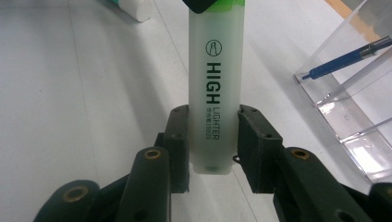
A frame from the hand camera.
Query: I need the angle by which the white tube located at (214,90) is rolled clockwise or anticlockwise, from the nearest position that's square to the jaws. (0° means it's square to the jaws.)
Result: 1° clockwise
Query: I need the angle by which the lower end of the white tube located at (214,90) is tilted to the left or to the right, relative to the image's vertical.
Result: 2° left
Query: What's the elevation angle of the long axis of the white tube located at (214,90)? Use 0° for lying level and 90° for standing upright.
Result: 39°
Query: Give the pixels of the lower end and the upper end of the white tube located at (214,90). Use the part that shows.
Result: (212,173) and (217,0)
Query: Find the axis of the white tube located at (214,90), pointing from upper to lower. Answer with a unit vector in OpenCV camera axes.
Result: (-0.02, 0.99, 0.16)
